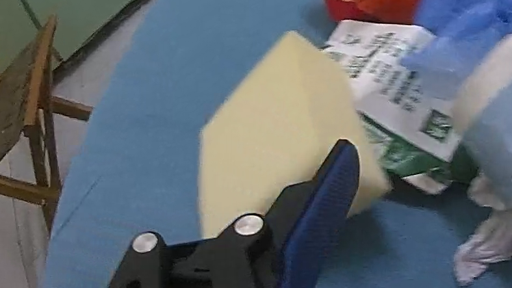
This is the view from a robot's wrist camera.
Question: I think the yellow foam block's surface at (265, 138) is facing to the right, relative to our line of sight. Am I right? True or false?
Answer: False.

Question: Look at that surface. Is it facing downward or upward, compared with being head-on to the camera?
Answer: Upward.

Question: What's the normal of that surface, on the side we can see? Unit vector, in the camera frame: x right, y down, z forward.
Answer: [-0.79, -0.35, -0.50]

